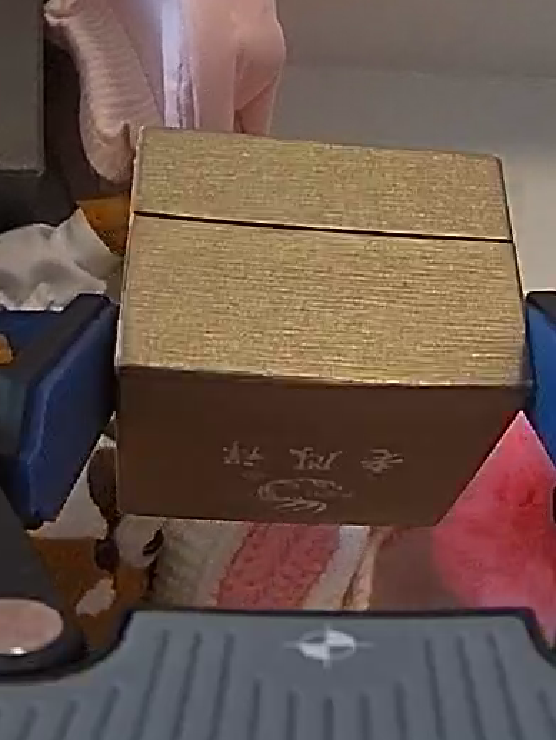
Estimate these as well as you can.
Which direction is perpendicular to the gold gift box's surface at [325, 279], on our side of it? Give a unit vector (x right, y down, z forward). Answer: x=0.09, y=-0.49, z=-0.87
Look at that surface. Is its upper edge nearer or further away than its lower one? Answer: further away
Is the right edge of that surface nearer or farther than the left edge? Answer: farther
